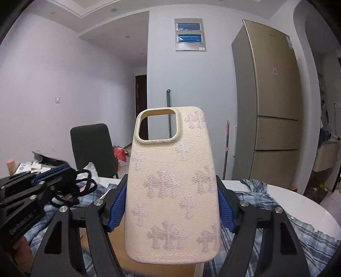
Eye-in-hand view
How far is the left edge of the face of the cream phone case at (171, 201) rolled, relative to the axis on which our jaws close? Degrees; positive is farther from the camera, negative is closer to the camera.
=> 3
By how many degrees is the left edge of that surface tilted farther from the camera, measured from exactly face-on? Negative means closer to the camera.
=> 2
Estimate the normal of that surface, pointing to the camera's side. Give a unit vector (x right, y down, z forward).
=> [-0.05, -0.58, -0.82]
